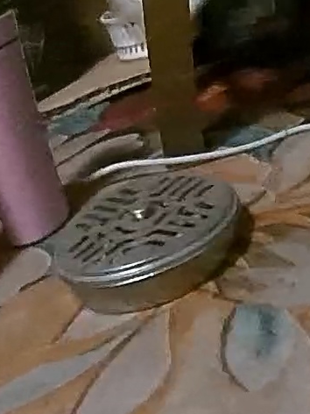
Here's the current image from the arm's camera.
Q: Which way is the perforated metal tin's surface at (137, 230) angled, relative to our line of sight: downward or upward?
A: Upward
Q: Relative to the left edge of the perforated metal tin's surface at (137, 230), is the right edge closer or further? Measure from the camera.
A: Closer
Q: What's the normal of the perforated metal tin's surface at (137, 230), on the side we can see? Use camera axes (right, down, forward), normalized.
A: [-0.26, -0.84, -0.48]
